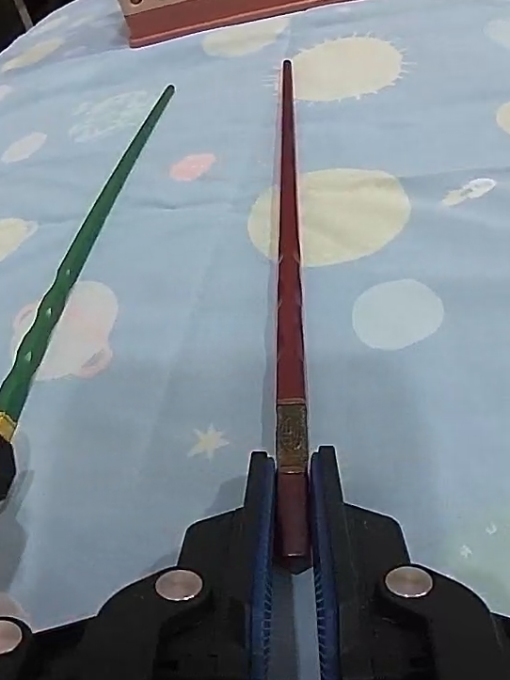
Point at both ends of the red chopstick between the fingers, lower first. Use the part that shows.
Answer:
(x=295, y=573) and (x=285, y=60)
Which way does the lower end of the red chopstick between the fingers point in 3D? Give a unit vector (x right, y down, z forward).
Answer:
[-0.03, 0.75, -0.66]
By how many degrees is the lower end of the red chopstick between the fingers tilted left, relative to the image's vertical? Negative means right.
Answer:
-1
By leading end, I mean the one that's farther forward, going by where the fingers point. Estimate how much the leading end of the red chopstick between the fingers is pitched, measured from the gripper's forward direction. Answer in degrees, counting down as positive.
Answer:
-32
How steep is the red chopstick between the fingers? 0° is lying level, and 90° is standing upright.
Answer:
2 deg
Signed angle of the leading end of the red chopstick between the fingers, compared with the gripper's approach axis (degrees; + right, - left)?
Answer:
-1
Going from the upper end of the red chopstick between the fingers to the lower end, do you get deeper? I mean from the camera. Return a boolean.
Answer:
False
